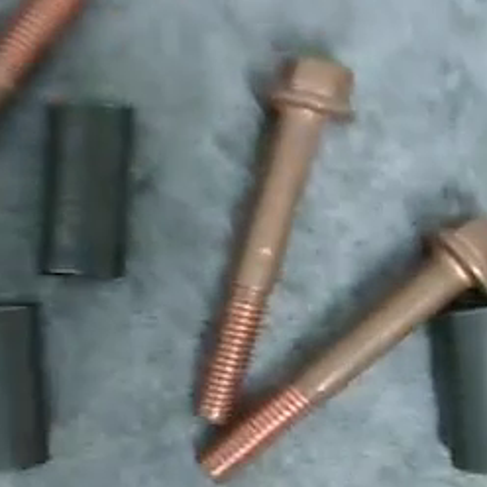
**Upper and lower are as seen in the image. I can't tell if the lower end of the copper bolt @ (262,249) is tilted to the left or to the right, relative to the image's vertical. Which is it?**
To the left.

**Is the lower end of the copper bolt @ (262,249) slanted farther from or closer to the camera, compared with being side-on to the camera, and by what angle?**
0°.

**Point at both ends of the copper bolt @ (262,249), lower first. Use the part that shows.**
(210,422) and (320,59)

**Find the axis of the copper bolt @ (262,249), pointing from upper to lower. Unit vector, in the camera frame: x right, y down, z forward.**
(-0.27, 0.96, -0.01)

